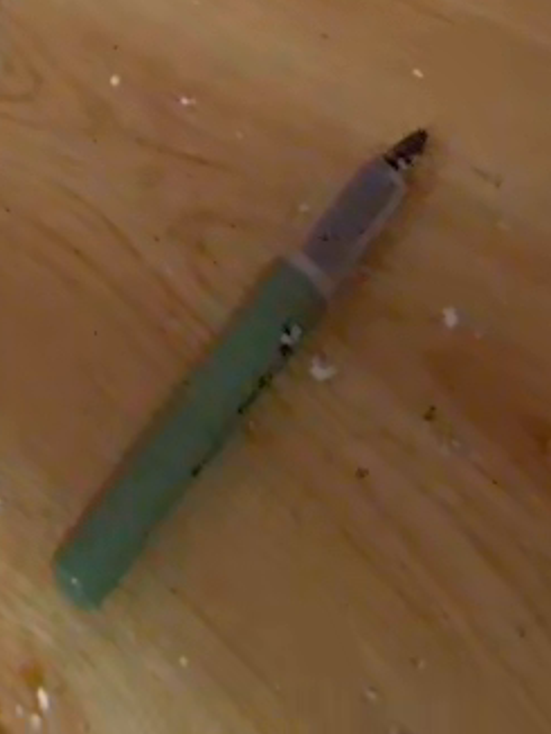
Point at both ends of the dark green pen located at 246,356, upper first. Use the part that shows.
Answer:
424,130 and 63,590
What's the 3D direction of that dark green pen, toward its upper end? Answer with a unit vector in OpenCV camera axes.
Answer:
(0.65, -0.73, 0.22)
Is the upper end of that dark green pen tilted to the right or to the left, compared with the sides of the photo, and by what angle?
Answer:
Right by 38 degrees.
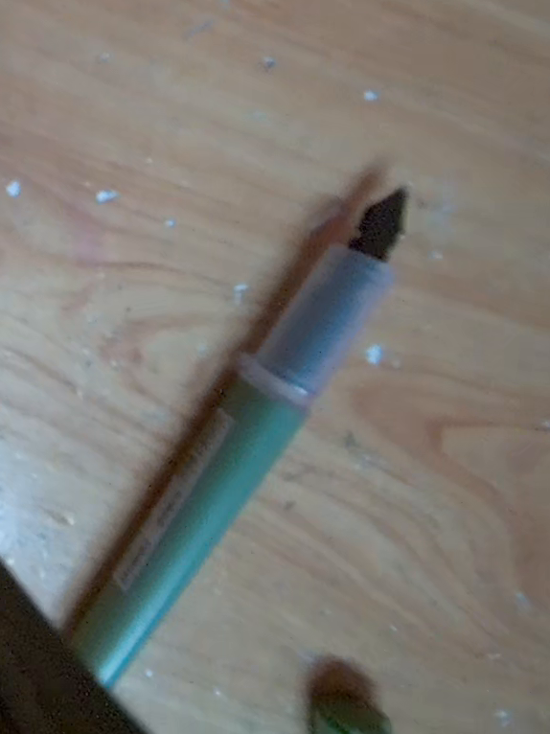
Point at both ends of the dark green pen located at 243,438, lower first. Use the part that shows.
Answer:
88,669 and 408,191
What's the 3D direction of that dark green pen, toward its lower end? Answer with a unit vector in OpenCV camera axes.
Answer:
(-0.52, 0.85, 0.11)
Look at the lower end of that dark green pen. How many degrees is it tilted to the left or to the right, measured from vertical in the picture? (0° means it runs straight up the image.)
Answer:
Left by 34 degrees.
